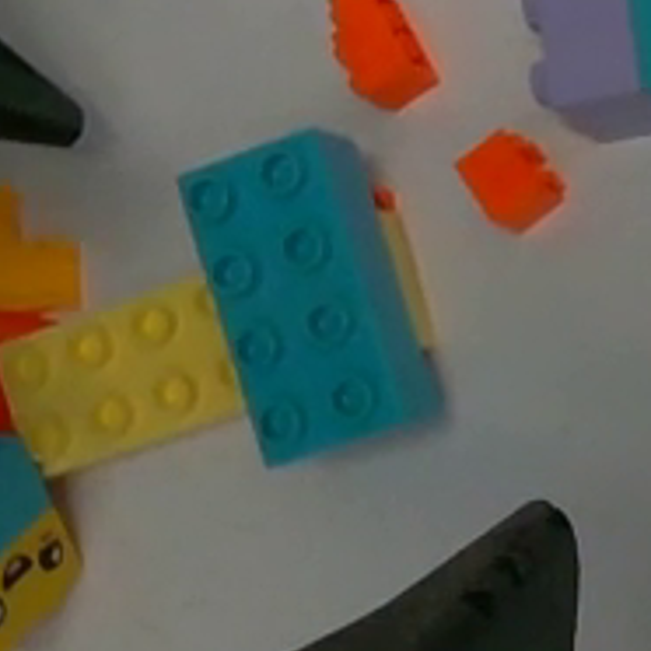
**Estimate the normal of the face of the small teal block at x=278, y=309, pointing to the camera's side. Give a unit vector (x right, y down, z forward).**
x=-0.44, y=-0.02, z=-0.90

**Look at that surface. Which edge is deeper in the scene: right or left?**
The left edge

